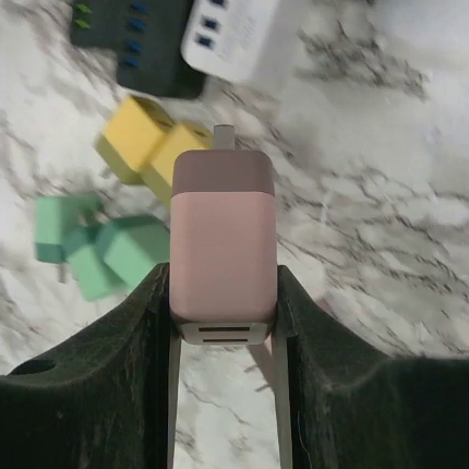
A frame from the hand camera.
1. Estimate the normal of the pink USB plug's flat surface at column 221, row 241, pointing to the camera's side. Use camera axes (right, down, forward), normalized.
(-0.18, 0.02, -0.98)
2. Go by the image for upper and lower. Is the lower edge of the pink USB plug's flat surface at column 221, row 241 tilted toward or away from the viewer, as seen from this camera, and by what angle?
Away by 2 degrees
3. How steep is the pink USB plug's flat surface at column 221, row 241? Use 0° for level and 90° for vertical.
22 degrees
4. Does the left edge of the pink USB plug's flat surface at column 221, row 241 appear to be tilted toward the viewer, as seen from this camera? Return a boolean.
False
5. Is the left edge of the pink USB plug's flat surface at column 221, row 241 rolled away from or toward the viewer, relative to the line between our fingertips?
Away
